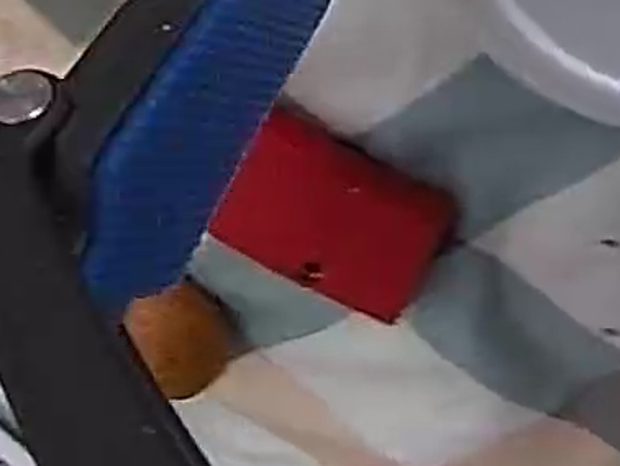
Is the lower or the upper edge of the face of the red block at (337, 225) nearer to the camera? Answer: Upper
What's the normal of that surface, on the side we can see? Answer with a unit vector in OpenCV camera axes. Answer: (-0.32, 0.61, -0.72)
